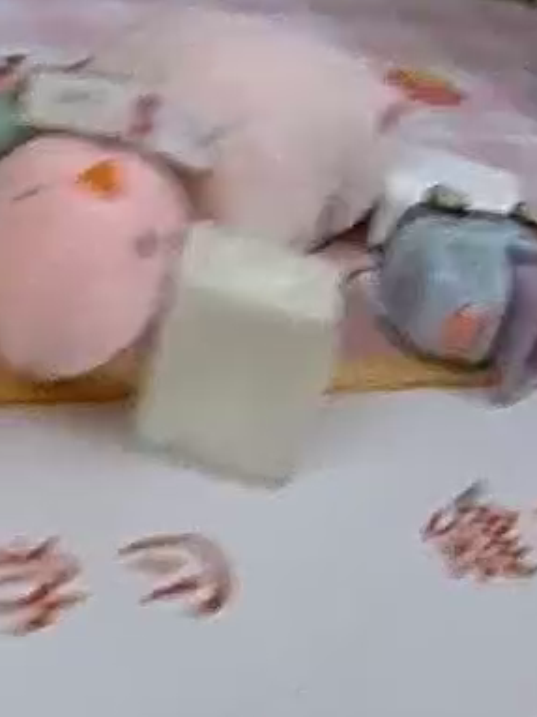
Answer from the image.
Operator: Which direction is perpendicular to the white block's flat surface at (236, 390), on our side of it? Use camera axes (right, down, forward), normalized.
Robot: x=-0.08, y=0.54, z=-0.84
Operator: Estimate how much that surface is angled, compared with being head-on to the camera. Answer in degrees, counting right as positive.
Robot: -7
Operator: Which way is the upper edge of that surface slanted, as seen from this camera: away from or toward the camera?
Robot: Toward
